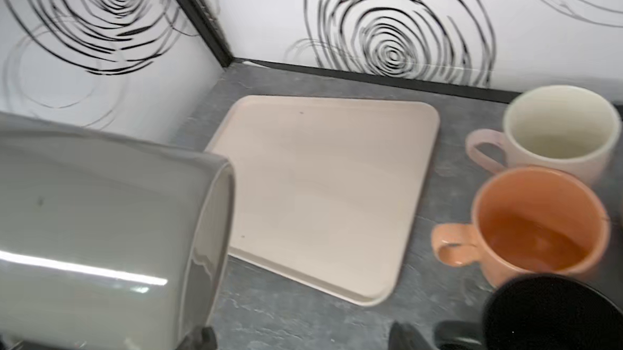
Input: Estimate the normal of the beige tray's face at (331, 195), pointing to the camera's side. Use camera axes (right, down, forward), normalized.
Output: [-0.38, -0.54, -0.75]
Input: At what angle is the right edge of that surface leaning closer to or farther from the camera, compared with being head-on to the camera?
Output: 23 degrees closer
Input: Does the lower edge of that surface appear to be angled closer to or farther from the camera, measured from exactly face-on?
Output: Closer
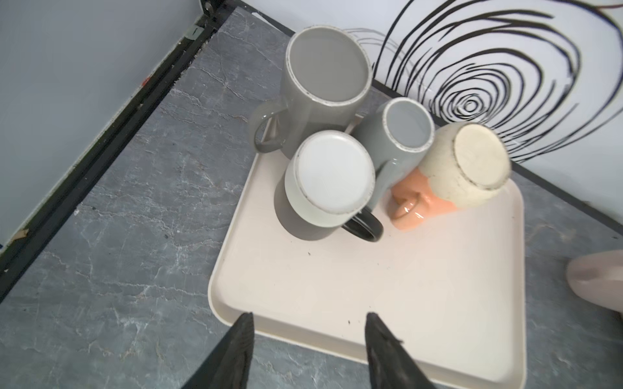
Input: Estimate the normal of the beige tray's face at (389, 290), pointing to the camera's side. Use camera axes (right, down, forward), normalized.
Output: [0.20, -0.25, -0.95]
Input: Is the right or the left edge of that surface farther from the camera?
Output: Right
